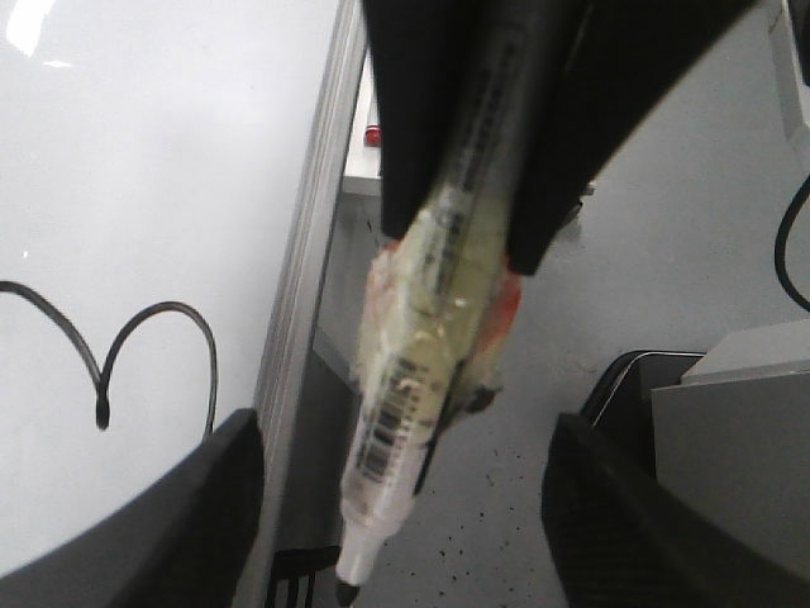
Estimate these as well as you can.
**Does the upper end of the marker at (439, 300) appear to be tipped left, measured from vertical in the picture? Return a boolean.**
false

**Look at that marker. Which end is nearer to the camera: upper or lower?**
the upper end

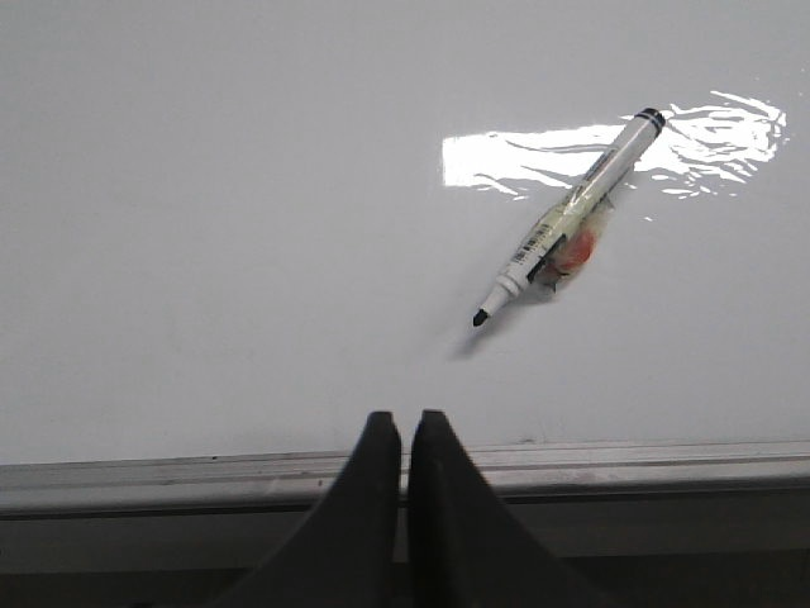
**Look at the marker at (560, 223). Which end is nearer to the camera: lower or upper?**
the lower end

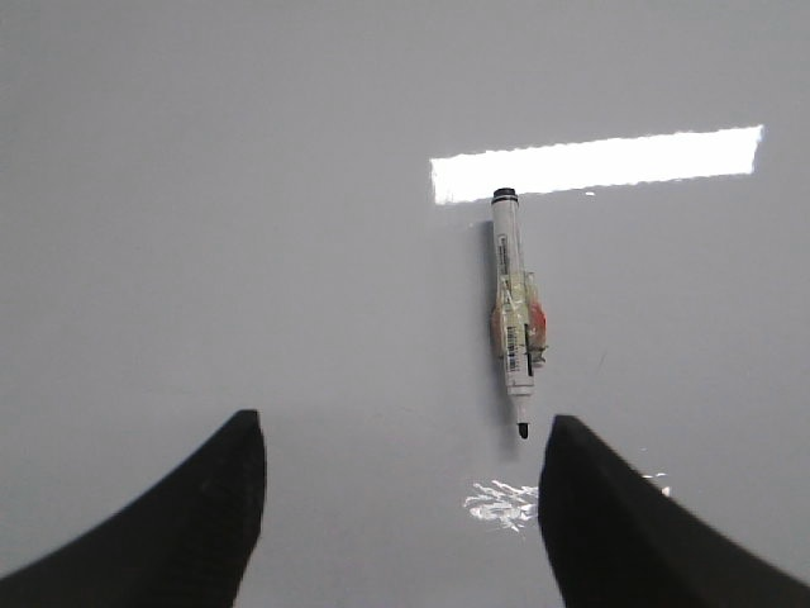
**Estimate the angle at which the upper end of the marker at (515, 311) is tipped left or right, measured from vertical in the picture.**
left by 5°

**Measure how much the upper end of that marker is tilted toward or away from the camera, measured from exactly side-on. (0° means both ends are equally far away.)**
away from the camera by 11°

